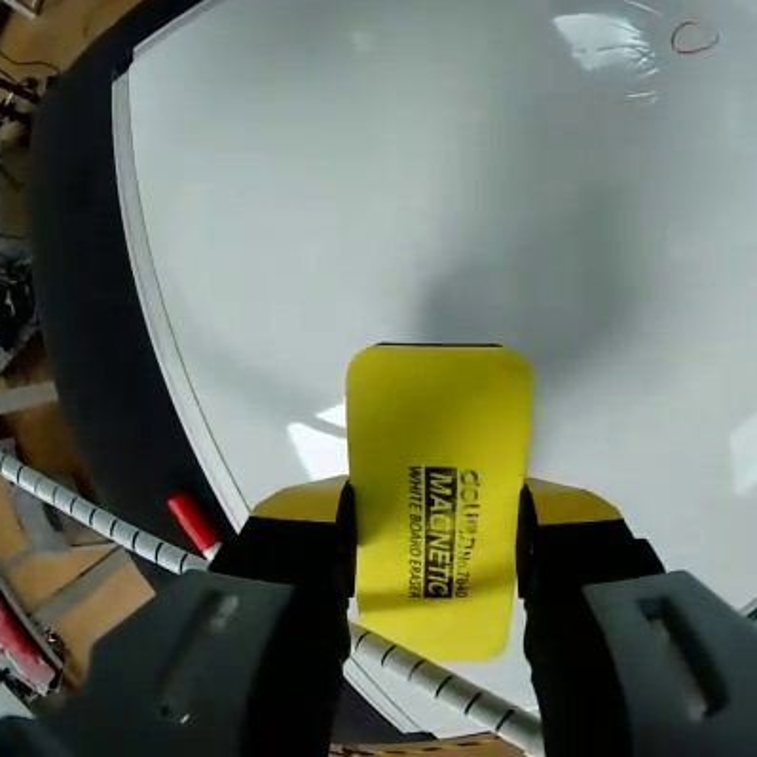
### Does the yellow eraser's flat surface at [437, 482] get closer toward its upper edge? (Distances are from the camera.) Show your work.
Normal (right, down, forward): (-0.16, 0.08, -0.98)
Result: yes

